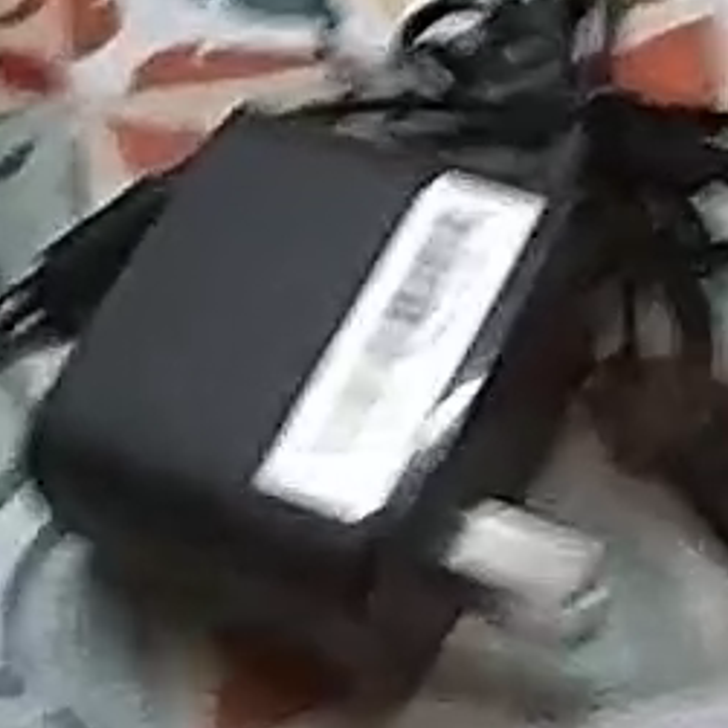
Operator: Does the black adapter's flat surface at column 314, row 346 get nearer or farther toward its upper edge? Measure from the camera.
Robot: farther
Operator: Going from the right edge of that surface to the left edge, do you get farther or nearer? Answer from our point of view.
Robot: farther
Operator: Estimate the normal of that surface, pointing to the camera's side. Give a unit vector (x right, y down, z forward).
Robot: (-0.20, -0.50, -0.84)
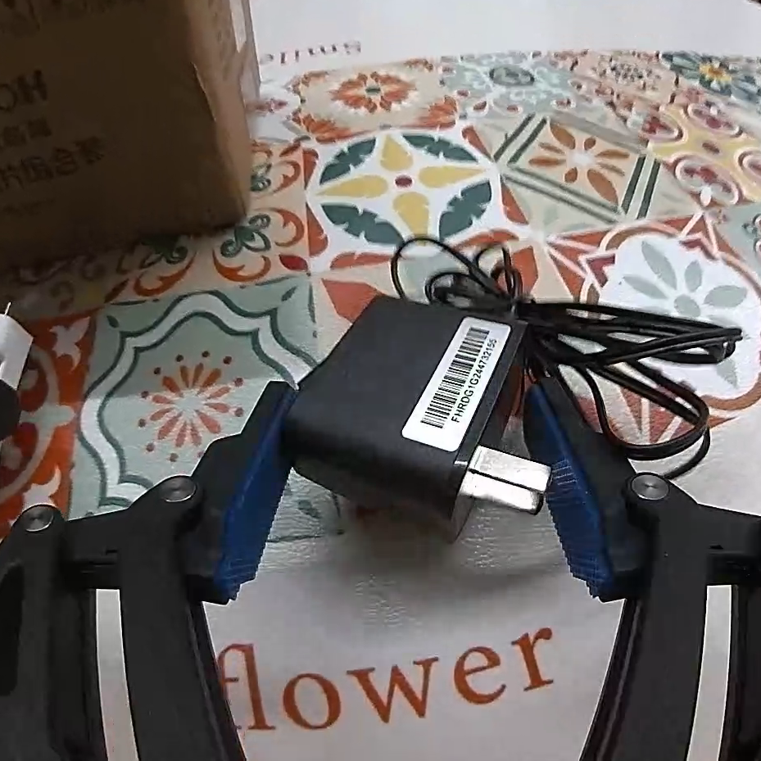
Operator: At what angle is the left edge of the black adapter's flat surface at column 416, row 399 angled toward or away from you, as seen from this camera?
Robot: 4° away
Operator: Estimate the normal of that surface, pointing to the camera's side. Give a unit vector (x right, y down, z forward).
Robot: (-0.12, -0.57, -0.82)
